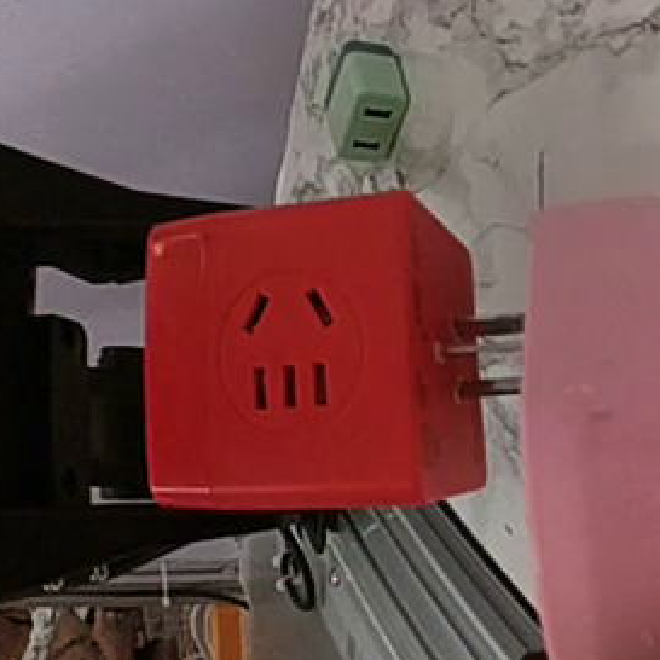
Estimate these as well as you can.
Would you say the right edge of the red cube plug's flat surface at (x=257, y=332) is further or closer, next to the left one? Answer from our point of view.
Closer

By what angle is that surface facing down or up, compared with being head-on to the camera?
8° up

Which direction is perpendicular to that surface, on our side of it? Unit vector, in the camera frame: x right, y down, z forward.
[-0.38, -0.12, -0.92]

